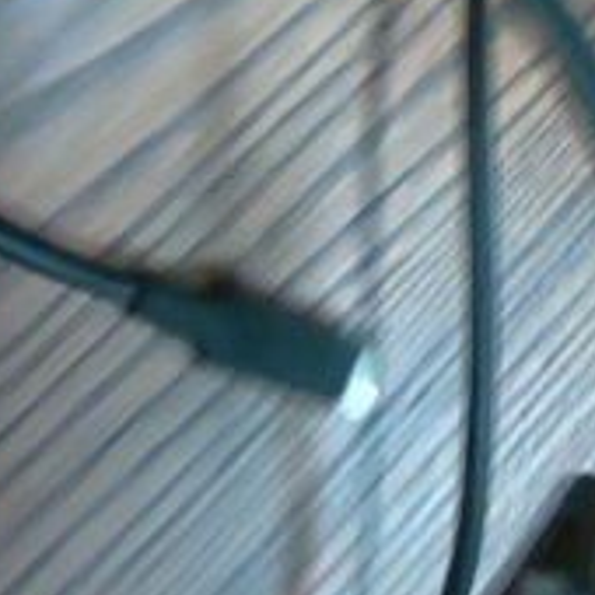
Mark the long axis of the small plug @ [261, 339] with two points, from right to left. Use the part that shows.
[381, 388] and [135, 287]

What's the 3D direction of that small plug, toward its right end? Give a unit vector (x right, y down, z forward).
x=0.82, y=0.39, z=0.41

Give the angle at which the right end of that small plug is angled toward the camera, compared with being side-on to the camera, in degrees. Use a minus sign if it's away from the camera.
-24

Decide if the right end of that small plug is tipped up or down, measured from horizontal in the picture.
down

